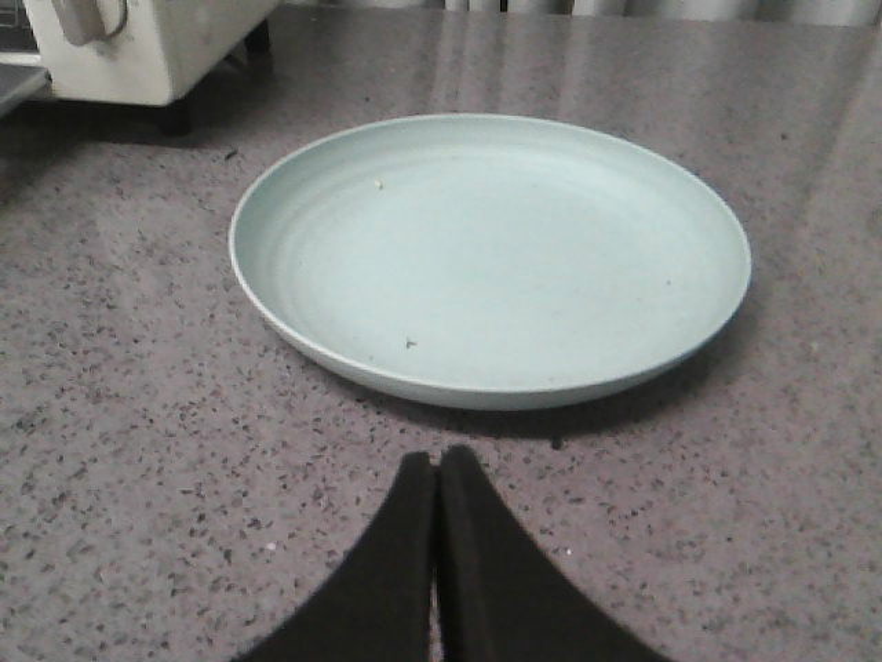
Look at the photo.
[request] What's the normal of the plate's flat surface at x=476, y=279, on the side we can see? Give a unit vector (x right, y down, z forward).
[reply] x=0.02, y=-0.75, z=-0.66
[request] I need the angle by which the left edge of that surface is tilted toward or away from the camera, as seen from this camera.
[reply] Toward the camera by 5 deg
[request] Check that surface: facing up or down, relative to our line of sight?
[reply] Up
